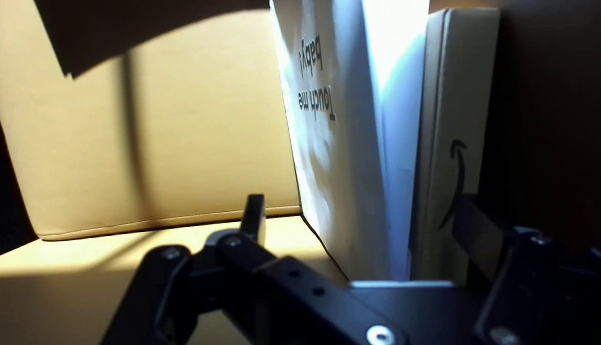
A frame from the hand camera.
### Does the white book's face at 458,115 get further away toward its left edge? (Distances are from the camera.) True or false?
false

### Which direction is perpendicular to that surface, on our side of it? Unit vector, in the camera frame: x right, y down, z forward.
[0.15, 0.21, -0.97]

